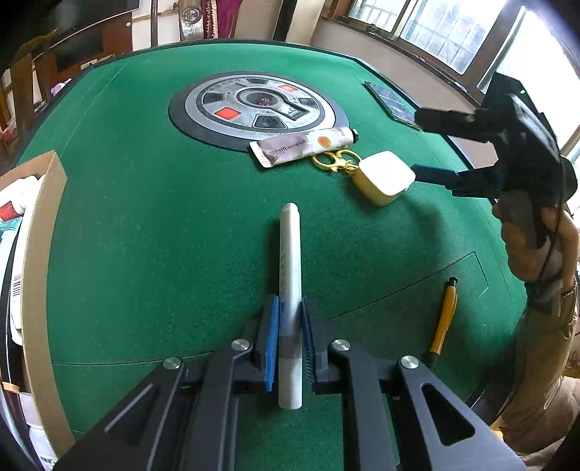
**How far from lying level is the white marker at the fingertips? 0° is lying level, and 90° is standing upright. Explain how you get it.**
Ends: lower [290, 409]; upper [289, 203]
Axis, upper to lower (right, down, forward): [0.01, 0.84, -0.54]
Up: [0.23, -0.49, -0.84]
Result: 2°.

